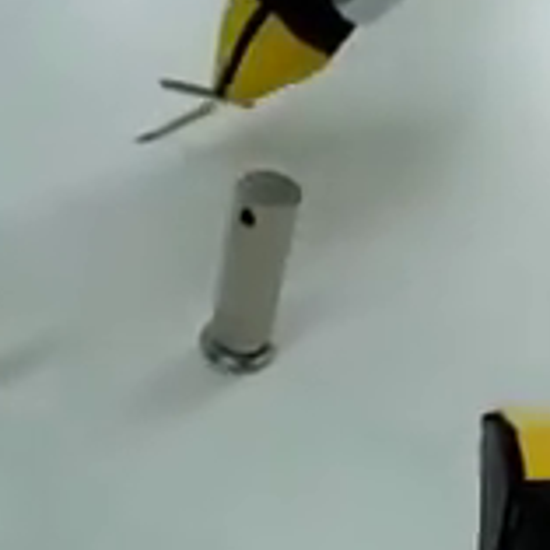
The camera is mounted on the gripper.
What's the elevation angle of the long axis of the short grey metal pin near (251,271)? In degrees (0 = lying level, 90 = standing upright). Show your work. Ends: upper (269,170); lower (233,372)
Axis, lower to upper (right, down, forward): [0.15, -0.76, -0.63]
Up: [0.16, -0.76, -0.63]
Result: 89 degrees
